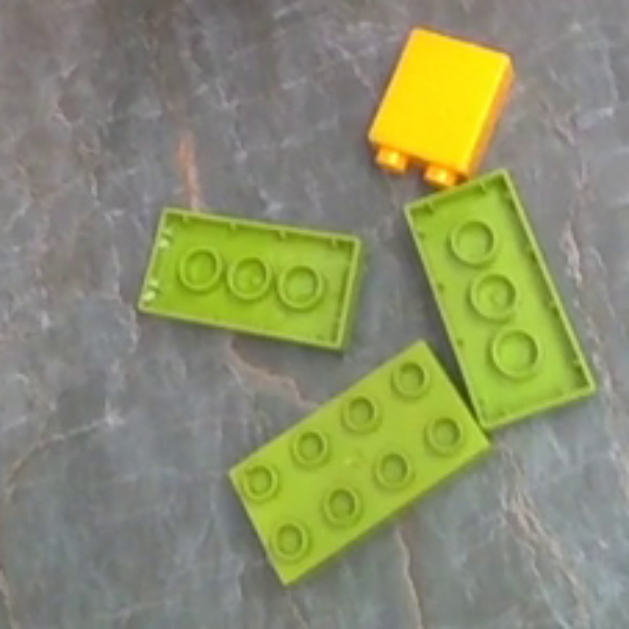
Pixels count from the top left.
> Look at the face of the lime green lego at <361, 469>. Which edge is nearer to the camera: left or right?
right
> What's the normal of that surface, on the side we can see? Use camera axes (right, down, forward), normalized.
(-0.25, -0.17, -0.95)
